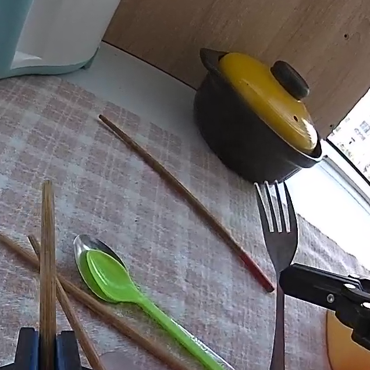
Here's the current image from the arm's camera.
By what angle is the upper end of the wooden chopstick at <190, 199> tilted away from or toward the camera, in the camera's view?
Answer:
toward the camera by 6°
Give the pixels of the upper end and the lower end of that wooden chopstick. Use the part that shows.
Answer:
<99, 115> and <273, 290>
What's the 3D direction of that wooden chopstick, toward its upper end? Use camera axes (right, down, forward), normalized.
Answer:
(-0.72, -0.69, -0.05)
